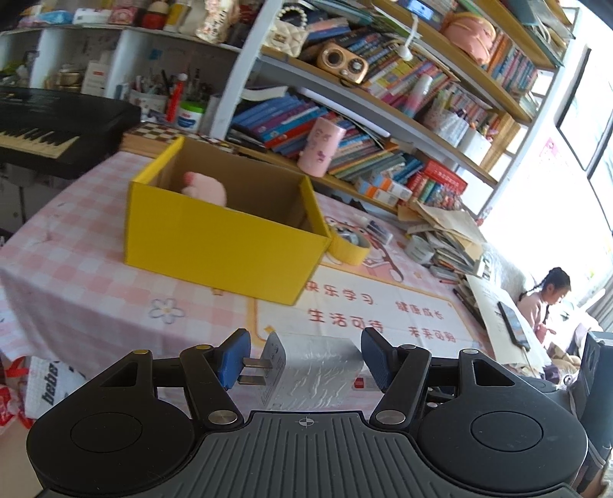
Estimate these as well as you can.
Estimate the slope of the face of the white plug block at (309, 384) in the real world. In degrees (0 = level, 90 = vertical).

70°

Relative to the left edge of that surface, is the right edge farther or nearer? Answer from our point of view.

farther

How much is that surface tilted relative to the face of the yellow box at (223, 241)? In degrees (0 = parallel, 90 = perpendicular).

20°

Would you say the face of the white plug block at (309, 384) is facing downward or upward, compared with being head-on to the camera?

down

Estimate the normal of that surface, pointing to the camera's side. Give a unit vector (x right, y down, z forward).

(0.30, 0.29, -0.91)

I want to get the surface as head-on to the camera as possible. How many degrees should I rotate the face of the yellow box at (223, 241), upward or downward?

turn it up by 34°

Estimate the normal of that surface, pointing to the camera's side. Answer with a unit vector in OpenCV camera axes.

(0.13, 0.58, -0.80)

